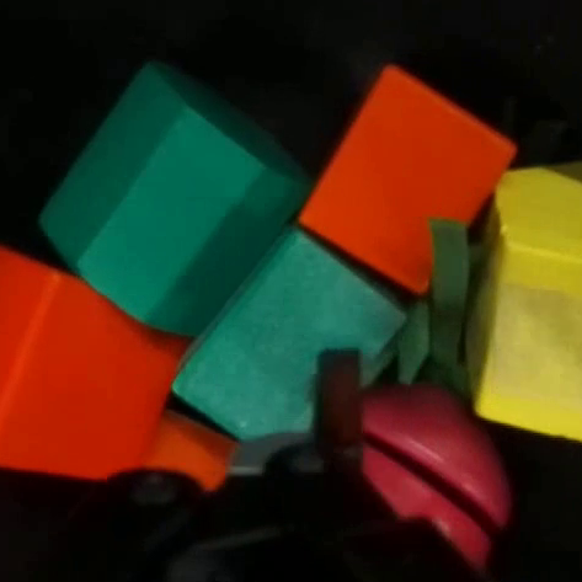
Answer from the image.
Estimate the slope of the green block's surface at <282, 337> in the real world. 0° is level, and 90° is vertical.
3°

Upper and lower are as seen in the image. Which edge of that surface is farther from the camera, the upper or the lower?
lower

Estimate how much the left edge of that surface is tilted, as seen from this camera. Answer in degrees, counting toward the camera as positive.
-4

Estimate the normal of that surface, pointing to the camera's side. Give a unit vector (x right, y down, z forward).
x=-0.06, y=0.20, z=-0.98

